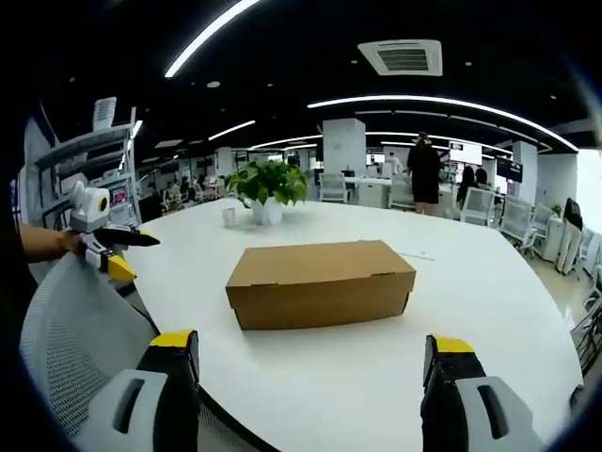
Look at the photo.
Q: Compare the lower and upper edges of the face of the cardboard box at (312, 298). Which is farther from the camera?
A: Lower.
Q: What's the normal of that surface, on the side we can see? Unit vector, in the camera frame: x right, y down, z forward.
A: (0.04, 0.30, -0.95)
